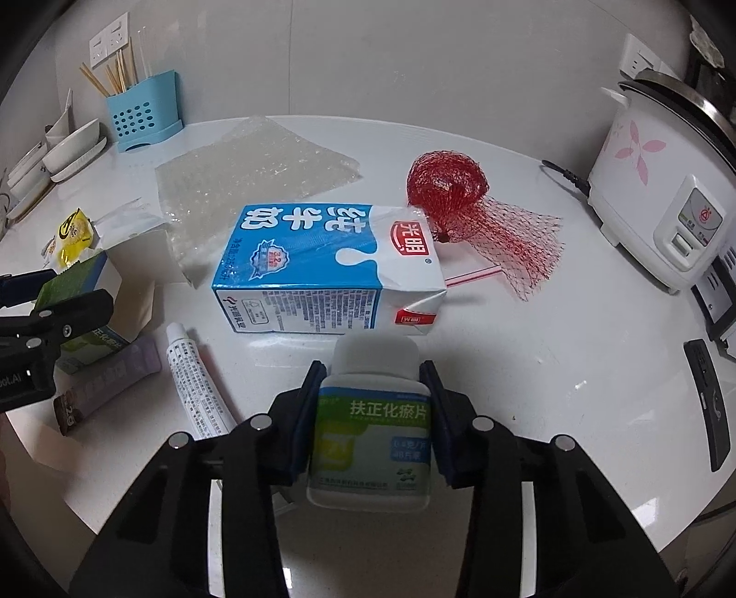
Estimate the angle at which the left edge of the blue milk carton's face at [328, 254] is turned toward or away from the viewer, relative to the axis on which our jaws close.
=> toward by 7 degrees
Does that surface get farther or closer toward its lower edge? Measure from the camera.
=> closer
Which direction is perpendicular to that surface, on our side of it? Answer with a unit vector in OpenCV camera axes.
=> x=0.10, y=-0.58, z=-0.81
